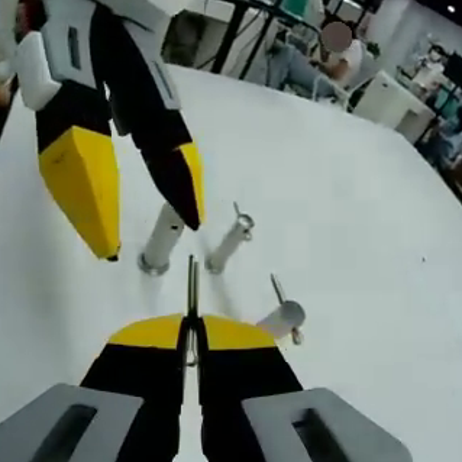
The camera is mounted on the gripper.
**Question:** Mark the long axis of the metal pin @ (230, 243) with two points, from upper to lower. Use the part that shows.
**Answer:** (251, 215) and (209, 270)

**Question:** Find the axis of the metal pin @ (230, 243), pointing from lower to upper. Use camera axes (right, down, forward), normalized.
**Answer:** (0.43, -0.59, -0.68)

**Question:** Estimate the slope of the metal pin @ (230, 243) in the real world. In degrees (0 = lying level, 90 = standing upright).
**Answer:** 89 degrees

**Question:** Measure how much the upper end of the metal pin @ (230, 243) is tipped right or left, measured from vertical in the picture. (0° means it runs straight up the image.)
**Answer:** right by 38 degrees

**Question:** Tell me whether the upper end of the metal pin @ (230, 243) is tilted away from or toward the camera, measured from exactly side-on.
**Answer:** toward

